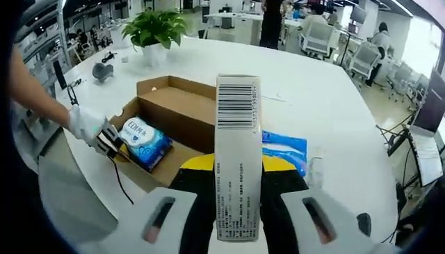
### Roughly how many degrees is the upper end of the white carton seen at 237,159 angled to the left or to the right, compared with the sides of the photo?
0°

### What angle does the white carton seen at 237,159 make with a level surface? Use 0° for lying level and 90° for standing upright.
36°

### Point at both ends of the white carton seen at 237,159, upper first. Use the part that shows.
236,75 and 237,241

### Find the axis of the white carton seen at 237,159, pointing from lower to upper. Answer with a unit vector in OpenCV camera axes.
x=0.01, y=-1.00, z=0.09

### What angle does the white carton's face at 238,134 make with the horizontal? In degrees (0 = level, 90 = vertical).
38°

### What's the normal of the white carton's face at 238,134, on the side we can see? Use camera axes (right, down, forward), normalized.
x=-0.03, y=-0.06, z=-1.00

